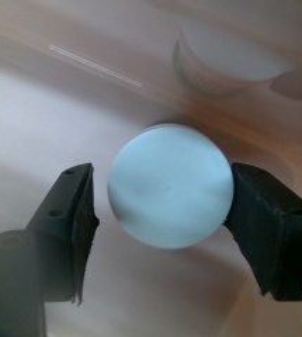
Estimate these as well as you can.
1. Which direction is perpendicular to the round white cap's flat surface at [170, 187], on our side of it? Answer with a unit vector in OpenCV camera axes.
[0.04, 0.11, -0.99]
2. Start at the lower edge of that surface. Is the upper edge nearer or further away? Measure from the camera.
nearer
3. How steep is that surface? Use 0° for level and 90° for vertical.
6 degrees
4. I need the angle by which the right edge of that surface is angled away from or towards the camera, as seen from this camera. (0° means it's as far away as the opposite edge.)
6 degrees away
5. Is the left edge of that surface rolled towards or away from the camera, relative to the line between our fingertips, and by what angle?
1 degree away
